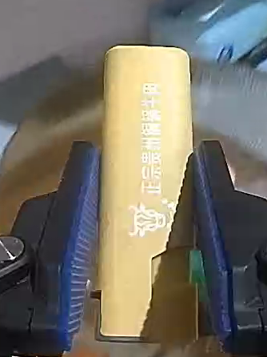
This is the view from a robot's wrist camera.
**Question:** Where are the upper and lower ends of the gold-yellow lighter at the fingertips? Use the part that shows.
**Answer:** (148,46) and (143,343)

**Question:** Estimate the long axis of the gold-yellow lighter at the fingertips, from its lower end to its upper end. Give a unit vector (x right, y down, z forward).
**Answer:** (0.03, -0.96, 0.27)

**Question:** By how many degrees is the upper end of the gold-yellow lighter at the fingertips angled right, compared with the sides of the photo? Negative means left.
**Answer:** 1

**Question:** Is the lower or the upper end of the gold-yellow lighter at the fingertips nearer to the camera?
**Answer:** Lower.

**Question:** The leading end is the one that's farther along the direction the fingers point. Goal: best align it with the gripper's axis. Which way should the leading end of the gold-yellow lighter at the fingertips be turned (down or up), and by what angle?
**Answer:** Turn it 42° down.

